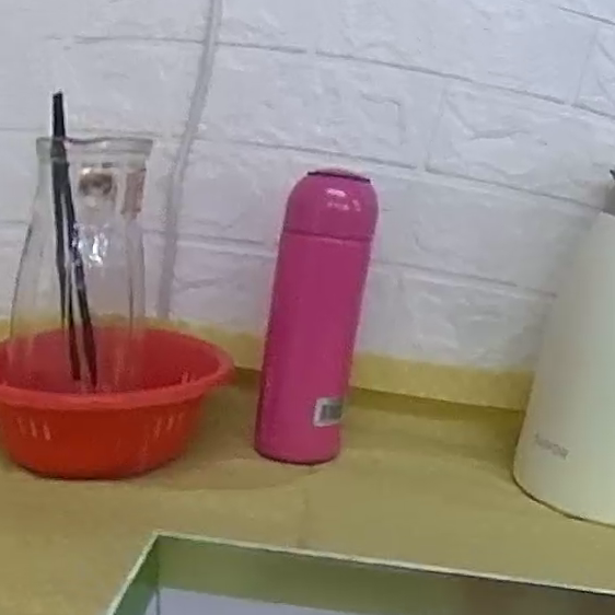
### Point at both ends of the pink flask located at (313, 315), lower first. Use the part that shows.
(291, 464) and (343, 169)

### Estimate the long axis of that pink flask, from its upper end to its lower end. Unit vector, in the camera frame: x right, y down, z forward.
x=-0.15, y=0.98, z=0.14

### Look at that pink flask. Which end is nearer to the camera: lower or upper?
the upper end

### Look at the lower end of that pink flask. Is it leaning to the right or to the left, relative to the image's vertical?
left

